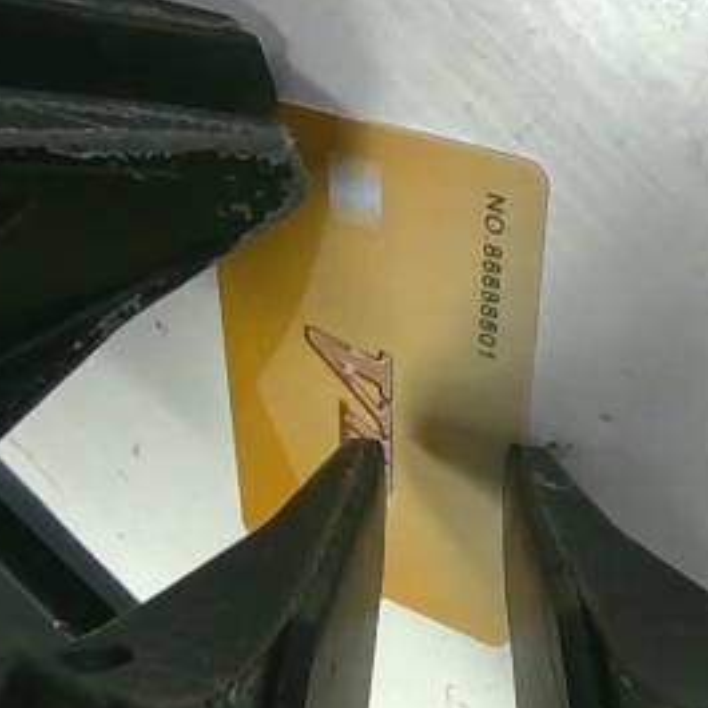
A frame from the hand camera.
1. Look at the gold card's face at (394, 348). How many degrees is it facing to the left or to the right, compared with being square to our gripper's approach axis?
30 degrees left
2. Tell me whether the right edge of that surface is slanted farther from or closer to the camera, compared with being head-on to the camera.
Closer
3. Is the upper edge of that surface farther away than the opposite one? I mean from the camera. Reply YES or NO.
NO
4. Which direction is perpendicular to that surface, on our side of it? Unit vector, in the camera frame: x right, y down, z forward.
[-0.56, 0.48, -0.68]
